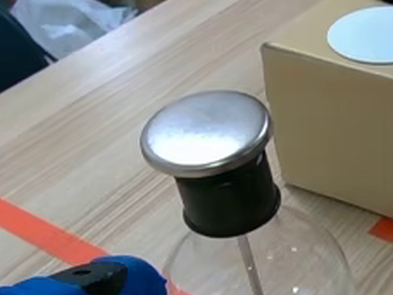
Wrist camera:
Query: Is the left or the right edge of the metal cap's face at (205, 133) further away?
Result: left
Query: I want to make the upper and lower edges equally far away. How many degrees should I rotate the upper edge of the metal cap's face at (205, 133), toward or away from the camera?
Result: turn it toward the camera by 48 degrees
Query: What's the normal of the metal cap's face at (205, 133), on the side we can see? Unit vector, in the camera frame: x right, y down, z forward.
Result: (-0.24, -0.71, -0.66)
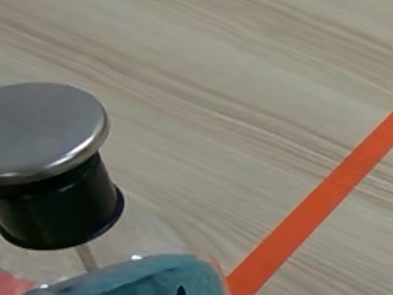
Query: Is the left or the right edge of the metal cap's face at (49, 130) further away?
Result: left
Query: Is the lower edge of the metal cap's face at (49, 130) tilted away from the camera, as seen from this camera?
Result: no
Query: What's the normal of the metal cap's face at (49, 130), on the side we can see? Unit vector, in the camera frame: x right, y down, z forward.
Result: (-0.19, -0.72, -0.66)
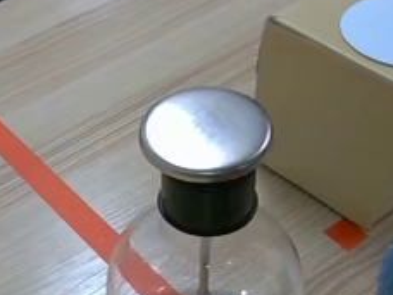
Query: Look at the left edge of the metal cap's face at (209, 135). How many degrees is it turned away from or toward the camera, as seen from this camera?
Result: toward by 1 degree
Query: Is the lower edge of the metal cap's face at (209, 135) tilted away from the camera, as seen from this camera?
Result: no
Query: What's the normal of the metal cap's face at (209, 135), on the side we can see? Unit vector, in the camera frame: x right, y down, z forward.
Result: (0.00, -0.65, -0.76)
